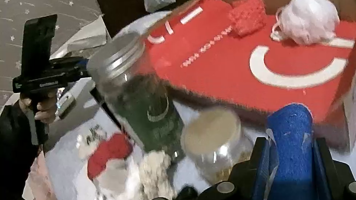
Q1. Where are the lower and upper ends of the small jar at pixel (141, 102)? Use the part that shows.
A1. (178, 160) and (111, 39)

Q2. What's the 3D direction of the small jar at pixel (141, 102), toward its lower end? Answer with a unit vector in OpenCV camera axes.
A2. (0.39, 0.78, 0.50)

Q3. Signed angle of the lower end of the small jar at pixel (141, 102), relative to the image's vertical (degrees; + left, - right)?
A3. -29

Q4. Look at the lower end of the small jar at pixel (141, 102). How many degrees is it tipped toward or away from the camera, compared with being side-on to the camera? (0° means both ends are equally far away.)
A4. away from the camera by 28 degrees

